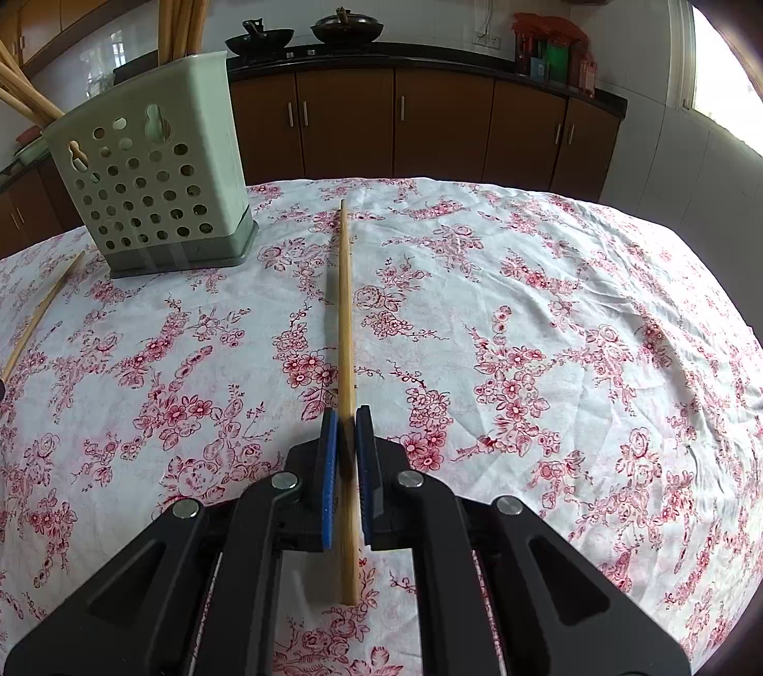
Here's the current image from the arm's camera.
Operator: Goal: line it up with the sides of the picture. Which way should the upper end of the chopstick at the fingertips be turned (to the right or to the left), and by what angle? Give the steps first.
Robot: Ends: upper column 343, row 199; lower column 350, row 605
Result: Turn it to the right by 1°
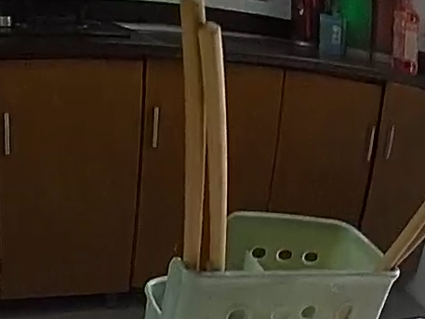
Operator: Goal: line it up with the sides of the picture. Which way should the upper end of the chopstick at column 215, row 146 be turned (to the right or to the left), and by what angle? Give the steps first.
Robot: Ends: upper column 206, row 22; lower column 216, row 271
Result: Turn it to the right by 2°
